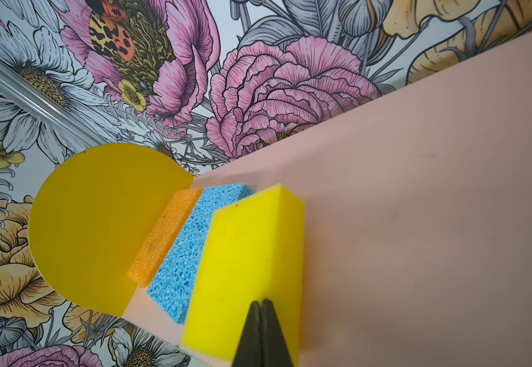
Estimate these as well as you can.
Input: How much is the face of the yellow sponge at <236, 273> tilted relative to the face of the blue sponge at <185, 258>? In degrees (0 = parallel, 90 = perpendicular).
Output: 6°
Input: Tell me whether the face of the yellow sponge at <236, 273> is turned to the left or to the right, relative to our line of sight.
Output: left
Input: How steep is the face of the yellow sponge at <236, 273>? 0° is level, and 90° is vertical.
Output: 6°
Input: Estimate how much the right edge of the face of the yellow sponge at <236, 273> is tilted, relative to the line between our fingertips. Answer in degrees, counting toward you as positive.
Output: 42
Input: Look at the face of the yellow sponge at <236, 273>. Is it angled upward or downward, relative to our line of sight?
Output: up
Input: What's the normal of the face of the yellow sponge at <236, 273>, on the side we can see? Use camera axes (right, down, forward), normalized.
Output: (-0.65, -0.50, -0.57)
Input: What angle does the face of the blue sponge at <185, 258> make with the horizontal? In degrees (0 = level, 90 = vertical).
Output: 1°
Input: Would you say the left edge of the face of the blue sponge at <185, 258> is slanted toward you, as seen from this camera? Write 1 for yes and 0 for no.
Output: 0
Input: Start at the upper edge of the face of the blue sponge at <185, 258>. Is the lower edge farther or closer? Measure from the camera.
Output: closer
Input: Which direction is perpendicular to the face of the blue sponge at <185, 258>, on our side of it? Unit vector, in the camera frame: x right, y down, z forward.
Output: (-0.59, -0.59, -0.55)
